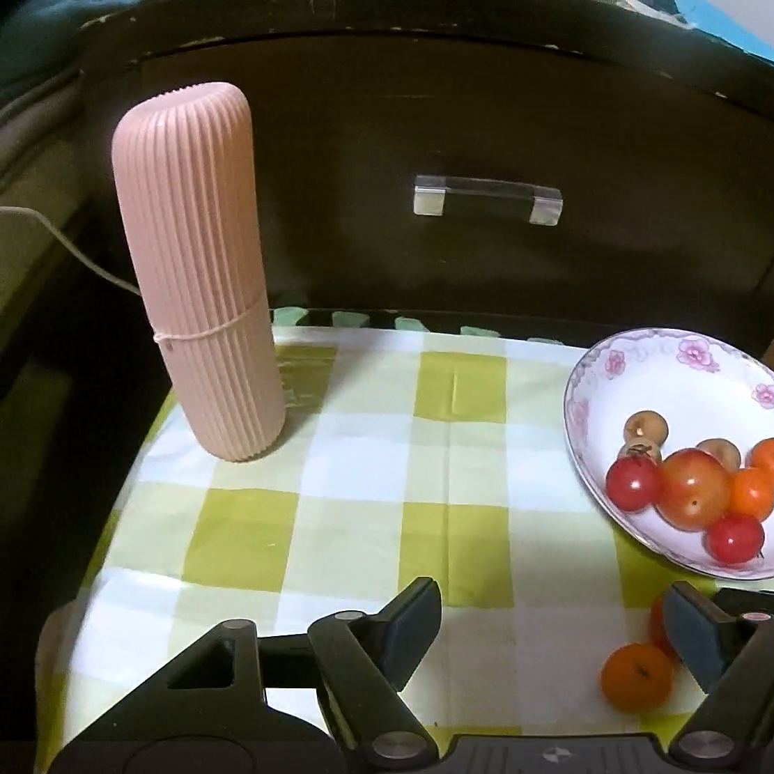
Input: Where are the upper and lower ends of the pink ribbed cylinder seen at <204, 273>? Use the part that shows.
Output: <198, 85> and <240, 460>
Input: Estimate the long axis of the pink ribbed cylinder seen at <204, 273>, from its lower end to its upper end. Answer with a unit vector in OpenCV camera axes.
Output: x=0.05, y=-0.73, z=-0.68
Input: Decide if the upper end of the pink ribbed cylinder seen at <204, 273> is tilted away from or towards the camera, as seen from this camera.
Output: towards
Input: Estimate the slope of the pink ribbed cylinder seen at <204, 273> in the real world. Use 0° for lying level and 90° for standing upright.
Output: 85 degrees
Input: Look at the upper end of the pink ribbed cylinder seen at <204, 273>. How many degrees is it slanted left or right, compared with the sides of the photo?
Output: left by 6 degrees
